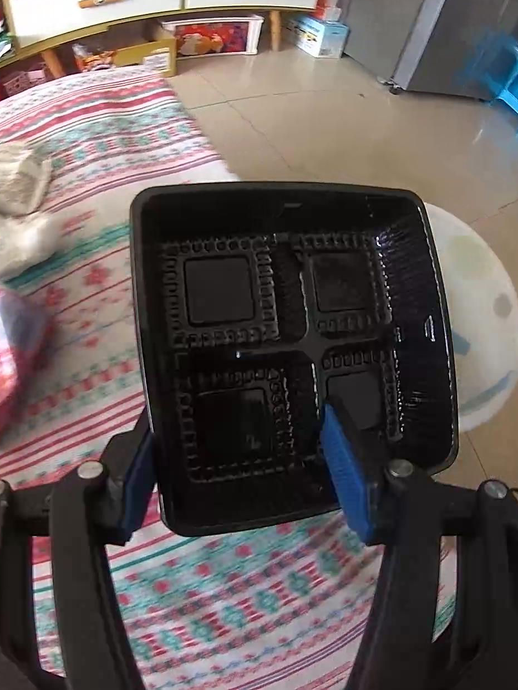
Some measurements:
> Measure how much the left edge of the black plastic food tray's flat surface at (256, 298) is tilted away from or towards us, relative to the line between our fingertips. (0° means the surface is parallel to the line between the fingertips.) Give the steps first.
Normal (right, down, forward): x=0.18, y=-0.02, z=-0.98
Line between the fingertips: x=1.00, y=0.00, z=0.06
Result: 7 degrees towards.
